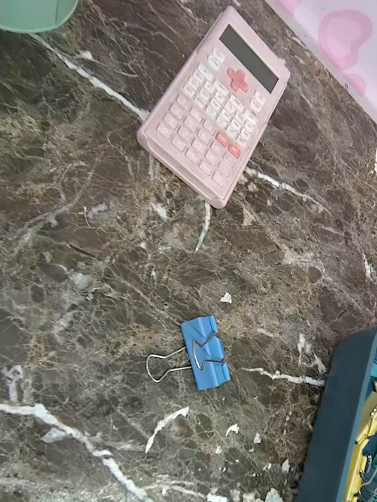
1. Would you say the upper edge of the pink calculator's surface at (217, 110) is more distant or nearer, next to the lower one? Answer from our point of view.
more distant
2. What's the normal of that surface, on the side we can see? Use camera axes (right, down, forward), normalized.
x=0.38, y=-0.30, z=-0.87
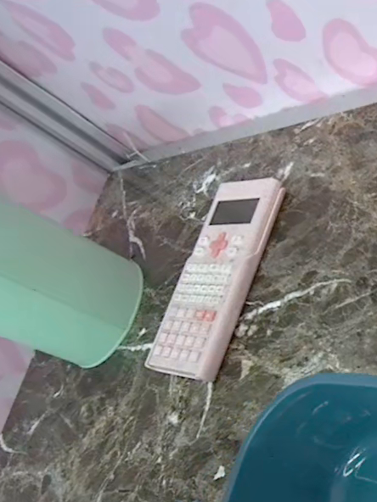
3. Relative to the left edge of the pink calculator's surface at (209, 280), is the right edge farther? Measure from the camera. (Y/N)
N
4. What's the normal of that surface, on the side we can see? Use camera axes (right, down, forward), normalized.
x=-0.77, y=-0.46, z=-0.44
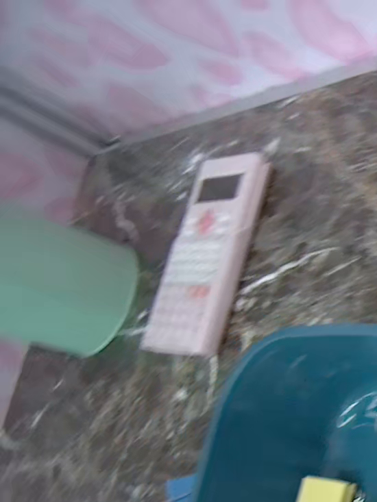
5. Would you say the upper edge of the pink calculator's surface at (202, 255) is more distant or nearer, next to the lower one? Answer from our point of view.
more distant
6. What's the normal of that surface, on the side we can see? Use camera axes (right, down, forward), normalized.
x=-0.84, y=-0.38, z=-0.39
